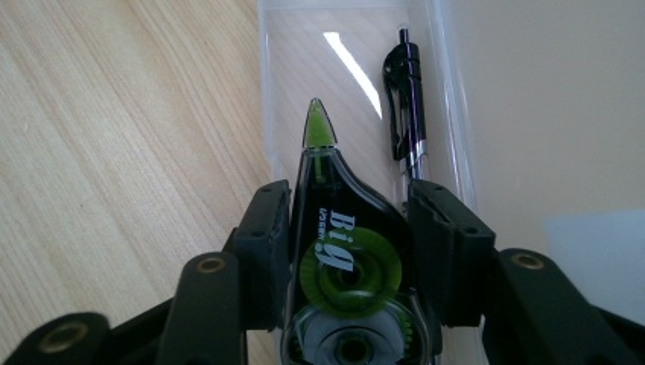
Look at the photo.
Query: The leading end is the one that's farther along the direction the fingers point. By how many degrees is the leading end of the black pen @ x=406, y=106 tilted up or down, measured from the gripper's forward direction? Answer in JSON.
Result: {"direction": "up", "degrees": 70}
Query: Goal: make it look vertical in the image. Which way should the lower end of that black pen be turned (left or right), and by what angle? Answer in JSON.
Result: {"turn": "left", "degrees": 5}
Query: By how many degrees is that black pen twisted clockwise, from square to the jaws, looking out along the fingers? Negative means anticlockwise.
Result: -5
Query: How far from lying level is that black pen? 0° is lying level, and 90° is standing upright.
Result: 7 degrees
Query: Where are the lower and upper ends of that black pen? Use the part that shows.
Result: x=412, y=177 and x=399, y=29
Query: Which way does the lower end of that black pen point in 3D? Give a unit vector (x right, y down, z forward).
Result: [0.08, 1.00, -0.04]
